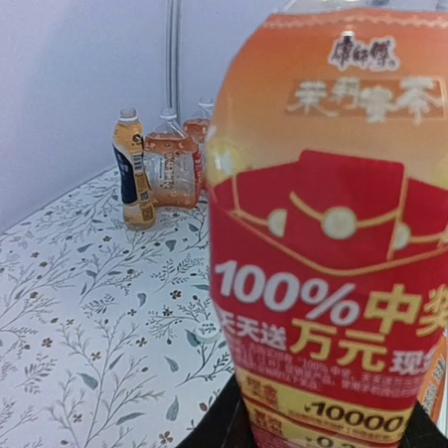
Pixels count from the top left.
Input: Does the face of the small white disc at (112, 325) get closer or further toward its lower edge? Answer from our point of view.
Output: Closer.
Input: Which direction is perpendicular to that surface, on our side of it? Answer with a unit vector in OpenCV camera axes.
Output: x=-0.04, y=-0.84, z=-0.54
